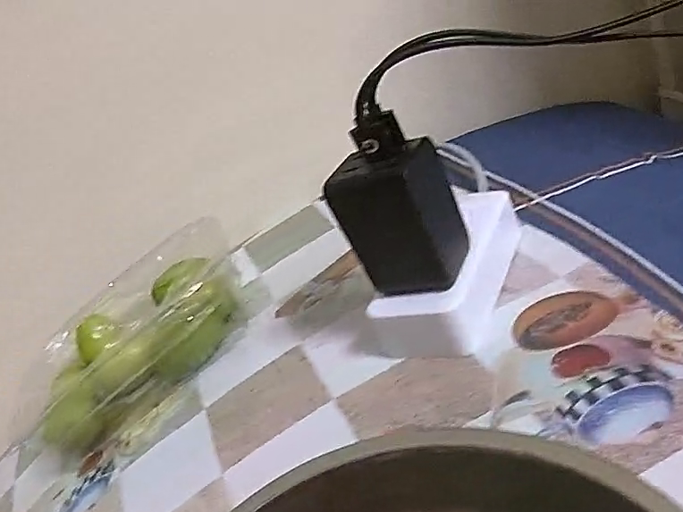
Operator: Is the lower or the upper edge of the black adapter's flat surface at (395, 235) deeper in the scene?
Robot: The lower edge.
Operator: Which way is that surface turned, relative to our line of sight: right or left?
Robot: Left.
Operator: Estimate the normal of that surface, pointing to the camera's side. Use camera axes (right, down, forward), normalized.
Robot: [-0.28, 0.59, -0.75]
